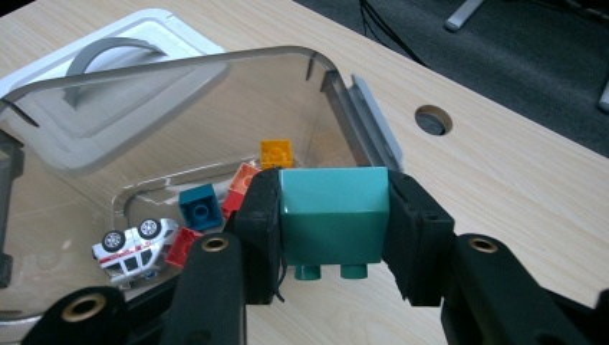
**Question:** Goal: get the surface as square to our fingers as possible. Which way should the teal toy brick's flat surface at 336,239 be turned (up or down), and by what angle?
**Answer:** Turn it up by 2°

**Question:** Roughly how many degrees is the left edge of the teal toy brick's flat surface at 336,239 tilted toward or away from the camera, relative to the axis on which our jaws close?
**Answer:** Toward by 1°

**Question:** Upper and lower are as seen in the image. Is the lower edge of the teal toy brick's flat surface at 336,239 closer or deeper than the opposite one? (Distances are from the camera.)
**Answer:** Deeper

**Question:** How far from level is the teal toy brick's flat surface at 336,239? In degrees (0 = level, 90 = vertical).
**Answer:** 49°

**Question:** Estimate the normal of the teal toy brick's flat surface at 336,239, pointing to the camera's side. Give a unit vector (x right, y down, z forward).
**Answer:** [0.02, 0.34, -0.94]

